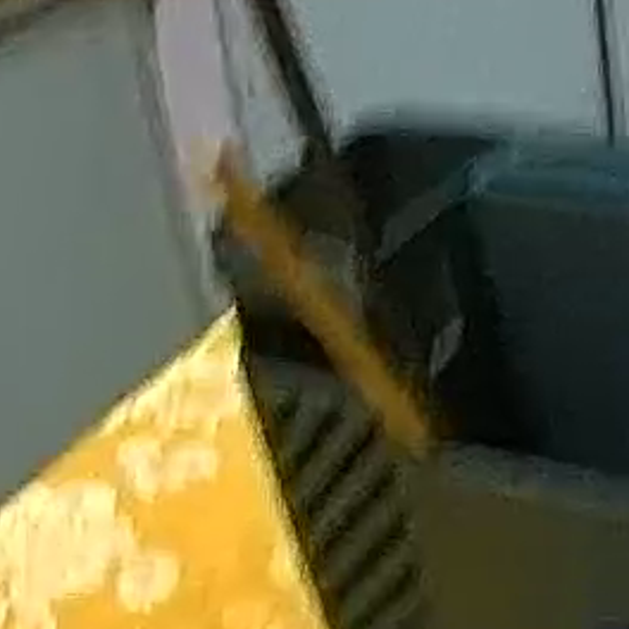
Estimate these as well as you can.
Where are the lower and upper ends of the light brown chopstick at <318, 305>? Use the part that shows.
<433, 451> and <209, 157>

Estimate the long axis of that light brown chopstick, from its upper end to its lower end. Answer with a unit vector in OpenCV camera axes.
(0.51, 0.63, 0.58)

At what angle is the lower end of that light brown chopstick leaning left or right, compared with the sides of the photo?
right by 37°

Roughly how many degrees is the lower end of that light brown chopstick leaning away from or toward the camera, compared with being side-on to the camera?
away by 36°

